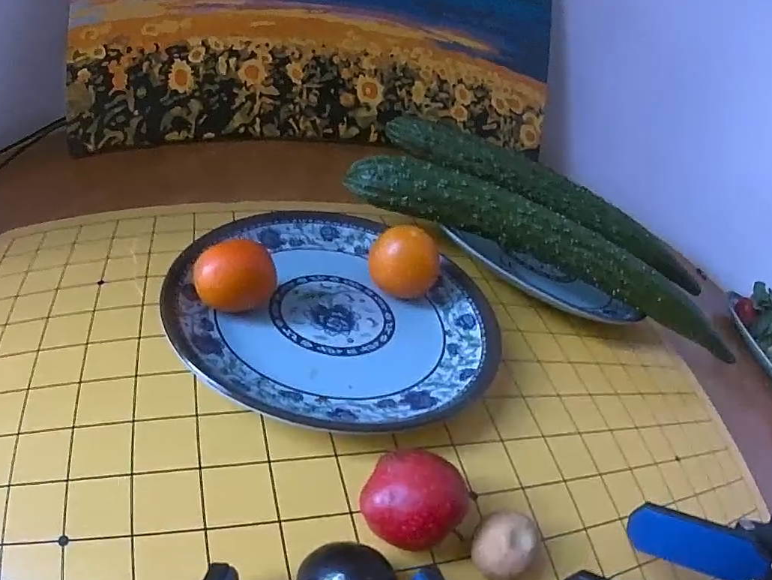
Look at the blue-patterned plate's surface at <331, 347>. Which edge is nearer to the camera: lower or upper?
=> Lower
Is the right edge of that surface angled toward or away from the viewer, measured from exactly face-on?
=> Away
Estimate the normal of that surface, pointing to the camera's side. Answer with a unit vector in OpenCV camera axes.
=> [0.25, -0.80, -0.55]
